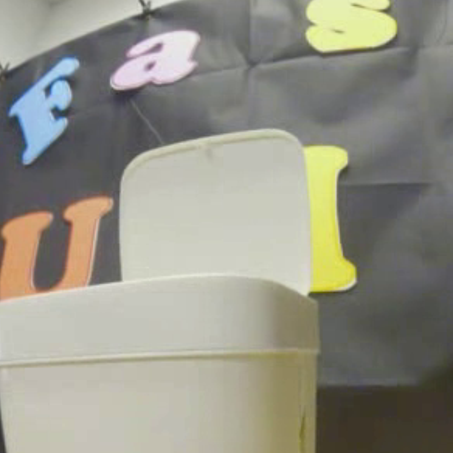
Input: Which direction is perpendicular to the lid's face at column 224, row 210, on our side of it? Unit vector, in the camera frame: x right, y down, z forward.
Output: [-0.34, -0.20, -0.92]
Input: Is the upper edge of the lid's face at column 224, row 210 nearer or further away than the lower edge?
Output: further away
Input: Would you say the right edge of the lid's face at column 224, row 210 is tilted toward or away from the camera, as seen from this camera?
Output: toward
